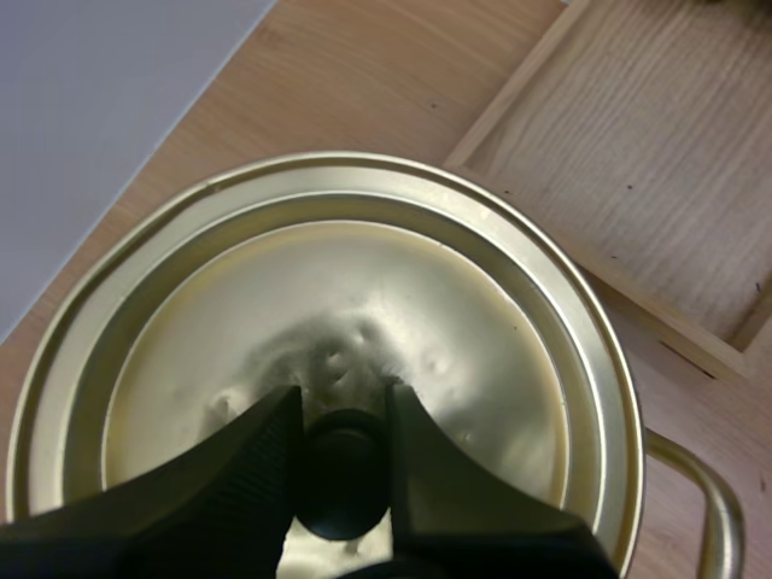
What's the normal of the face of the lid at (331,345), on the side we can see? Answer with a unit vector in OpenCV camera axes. (0.05, -0.10, -0.99)
